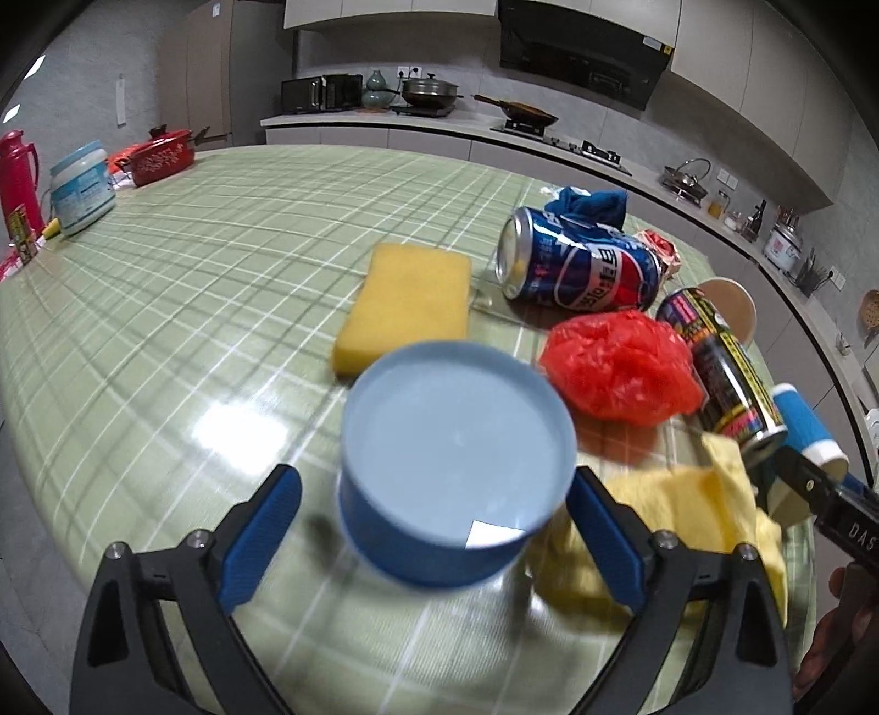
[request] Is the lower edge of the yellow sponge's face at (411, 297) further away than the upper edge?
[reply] Nope.
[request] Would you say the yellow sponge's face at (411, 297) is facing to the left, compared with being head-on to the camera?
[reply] Nope.
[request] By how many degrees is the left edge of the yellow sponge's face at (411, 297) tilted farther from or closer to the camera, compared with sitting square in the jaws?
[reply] 6° closer to the camera.
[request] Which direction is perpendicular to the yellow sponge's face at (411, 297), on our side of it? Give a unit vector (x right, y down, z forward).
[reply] (0.15, -0.67, -0.73)
